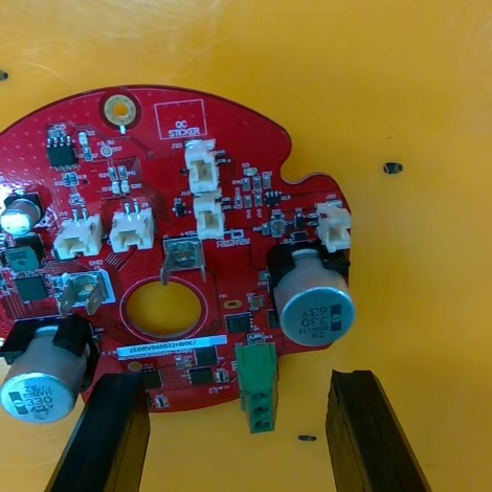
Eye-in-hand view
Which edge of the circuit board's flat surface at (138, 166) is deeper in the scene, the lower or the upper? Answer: lower
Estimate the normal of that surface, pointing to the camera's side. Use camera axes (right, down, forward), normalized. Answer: x=0.10, y=0.54, z=-0.84
